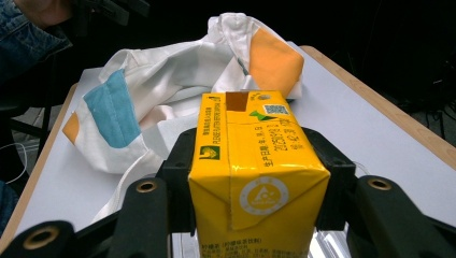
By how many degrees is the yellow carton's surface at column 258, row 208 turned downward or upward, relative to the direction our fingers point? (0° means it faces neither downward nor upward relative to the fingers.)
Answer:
8 degrees down
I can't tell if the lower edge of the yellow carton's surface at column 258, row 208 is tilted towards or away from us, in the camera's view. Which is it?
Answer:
away
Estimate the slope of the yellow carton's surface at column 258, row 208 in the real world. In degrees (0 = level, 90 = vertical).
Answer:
74 degrees
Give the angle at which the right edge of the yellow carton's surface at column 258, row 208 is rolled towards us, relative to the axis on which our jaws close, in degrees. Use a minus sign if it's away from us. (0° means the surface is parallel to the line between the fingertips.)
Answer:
-3
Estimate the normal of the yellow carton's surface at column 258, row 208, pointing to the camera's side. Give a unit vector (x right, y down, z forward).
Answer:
(0.06, 0.44, -0.90)
